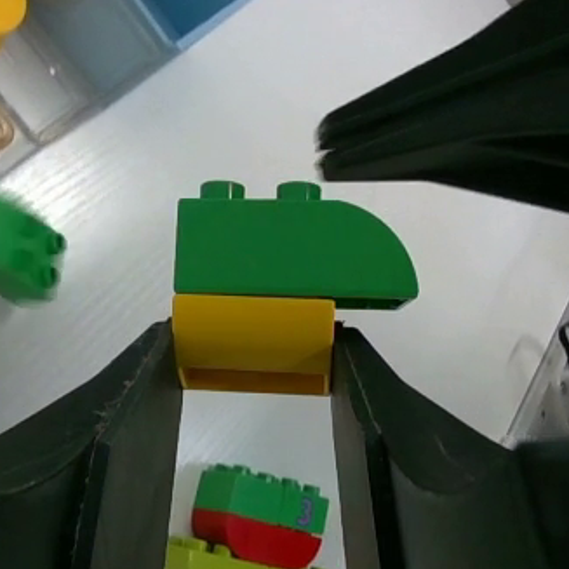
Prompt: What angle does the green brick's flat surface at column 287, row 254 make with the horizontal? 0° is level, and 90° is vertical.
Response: 42°.

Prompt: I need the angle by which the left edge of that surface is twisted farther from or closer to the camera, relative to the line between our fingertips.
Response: Farther from the camera by 3°.

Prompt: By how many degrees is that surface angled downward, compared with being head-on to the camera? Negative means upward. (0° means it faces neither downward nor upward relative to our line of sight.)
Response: -11

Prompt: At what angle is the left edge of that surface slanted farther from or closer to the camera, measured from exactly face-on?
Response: Farther from the camera by 2°.

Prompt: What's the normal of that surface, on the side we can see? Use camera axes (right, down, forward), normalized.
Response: [-0.05, -0.14, -0.99]

